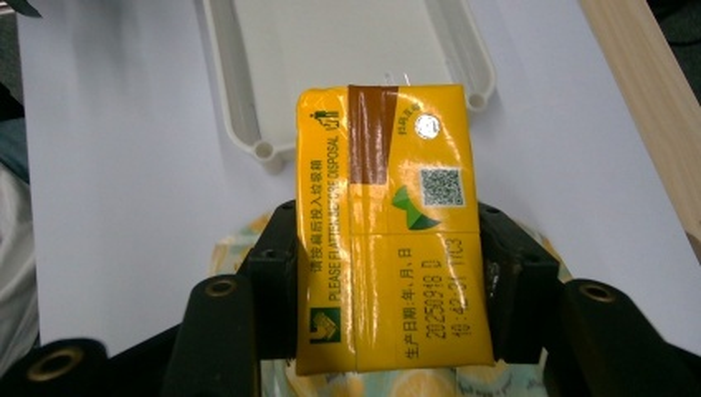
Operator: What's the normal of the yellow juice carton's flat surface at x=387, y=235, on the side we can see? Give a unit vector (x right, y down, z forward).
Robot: x=-0.03, y=-0.20, z=-0.98
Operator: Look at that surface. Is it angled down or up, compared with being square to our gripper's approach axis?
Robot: Up
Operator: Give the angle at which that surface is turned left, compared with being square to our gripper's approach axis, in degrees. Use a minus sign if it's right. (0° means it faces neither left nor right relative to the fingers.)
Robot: 3
